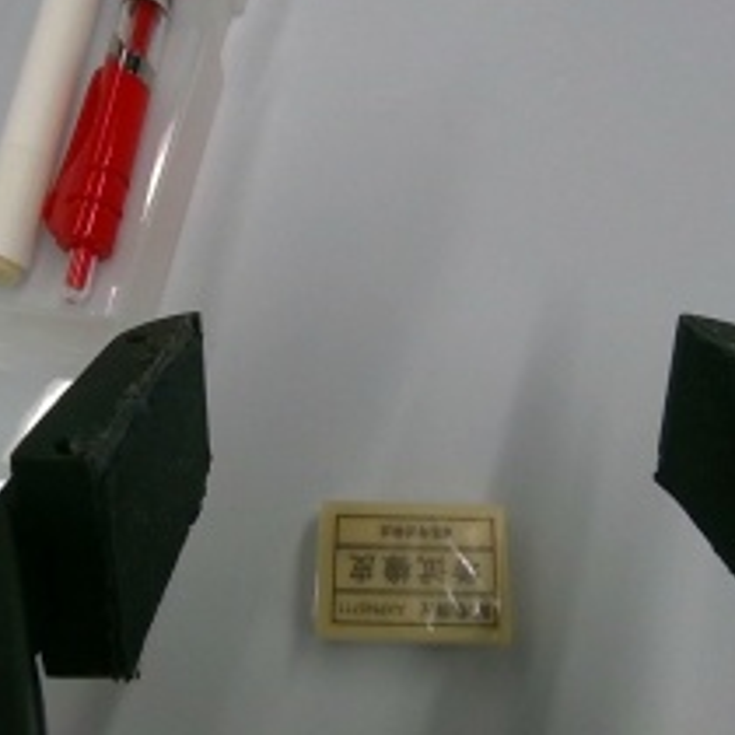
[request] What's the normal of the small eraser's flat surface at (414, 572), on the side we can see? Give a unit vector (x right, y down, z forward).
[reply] [-0.08, -0.26, -0.96]
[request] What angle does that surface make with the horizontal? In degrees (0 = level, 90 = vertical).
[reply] 6 degrees
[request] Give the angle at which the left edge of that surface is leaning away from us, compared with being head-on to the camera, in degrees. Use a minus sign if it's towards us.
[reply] 1
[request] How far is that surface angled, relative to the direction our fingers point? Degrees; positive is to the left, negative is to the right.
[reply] 5
